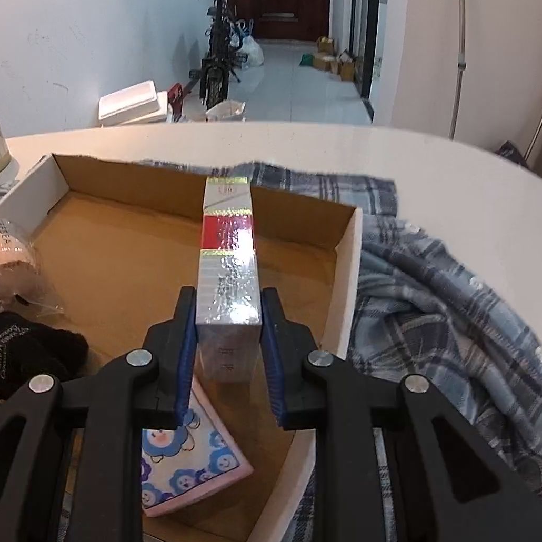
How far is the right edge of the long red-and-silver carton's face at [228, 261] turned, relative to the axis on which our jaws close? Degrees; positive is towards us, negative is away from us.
3
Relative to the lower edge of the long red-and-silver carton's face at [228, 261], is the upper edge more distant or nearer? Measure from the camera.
more distant
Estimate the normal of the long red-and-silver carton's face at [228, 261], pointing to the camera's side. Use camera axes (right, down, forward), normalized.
(0.06, -0.61, -0.79)
